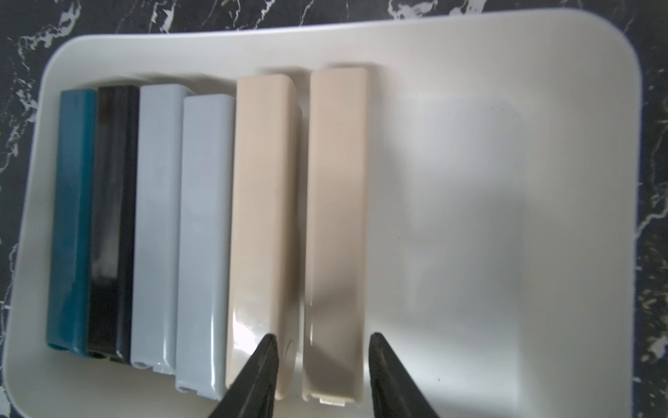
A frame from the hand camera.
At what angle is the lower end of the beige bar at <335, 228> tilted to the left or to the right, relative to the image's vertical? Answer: 0 deg
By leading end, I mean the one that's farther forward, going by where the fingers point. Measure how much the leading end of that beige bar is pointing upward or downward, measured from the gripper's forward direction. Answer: 61 deg up
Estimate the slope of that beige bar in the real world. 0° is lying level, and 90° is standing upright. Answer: 1 deg
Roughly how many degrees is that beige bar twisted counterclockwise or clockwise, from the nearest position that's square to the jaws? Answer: 0 deg
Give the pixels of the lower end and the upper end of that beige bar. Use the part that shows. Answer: <334, 404> and <336, 68>
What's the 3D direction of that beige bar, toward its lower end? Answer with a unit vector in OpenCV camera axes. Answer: x=-0.01, y=1.00, z=-0.04
